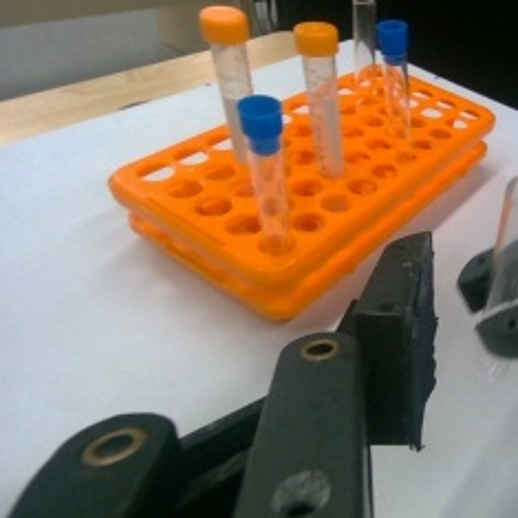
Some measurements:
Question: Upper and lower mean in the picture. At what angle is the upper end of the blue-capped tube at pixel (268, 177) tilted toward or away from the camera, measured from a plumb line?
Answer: 5° toward

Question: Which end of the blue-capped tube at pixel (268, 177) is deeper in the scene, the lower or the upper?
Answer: lower

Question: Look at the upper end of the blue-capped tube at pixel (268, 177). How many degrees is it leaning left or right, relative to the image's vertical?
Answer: 8° left

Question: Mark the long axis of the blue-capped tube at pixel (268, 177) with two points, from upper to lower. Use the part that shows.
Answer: (257, 95) and (278, 254)

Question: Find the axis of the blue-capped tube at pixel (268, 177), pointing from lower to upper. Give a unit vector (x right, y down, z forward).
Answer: x=-0.11, y=-0.65, z=-0.75

